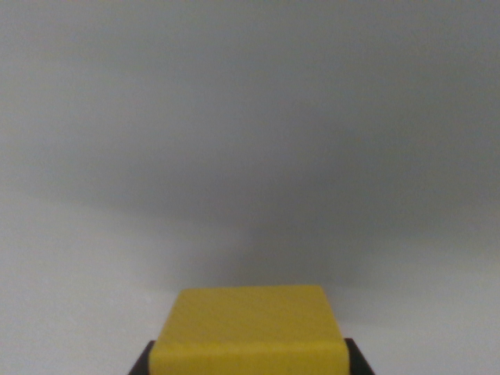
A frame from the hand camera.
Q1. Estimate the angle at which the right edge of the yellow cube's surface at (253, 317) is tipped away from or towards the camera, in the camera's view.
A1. 3° towards

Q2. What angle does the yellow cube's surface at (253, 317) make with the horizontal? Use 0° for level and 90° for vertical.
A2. 85°

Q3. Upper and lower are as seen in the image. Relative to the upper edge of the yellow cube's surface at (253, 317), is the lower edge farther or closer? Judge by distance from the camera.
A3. Closer

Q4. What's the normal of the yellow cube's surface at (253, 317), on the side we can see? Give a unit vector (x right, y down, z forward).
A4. (-0.02, -0.98, -0.18)

